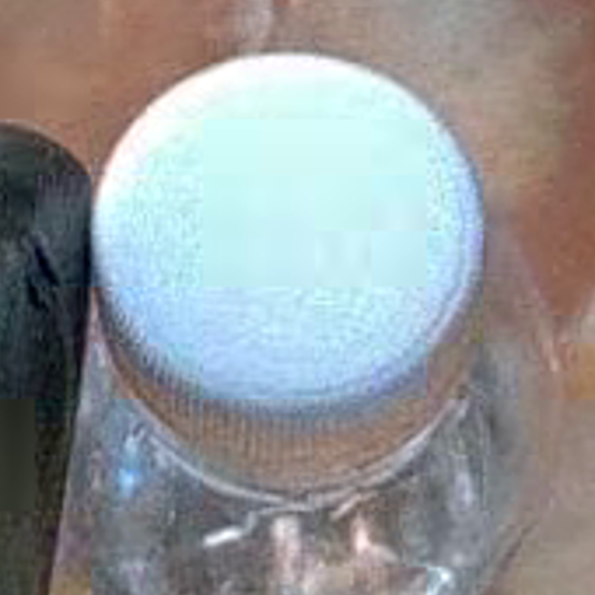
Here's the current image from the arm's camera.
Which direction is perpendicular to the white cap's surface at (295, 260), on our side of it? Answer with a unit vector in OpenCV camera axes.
[0.06, -0.38, -0.92]
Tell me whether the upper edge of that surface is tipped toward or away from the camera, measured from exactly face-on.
away
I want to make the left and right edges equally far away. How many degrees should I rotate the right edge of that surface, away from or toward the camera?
turn it 3 degrees toward the camera
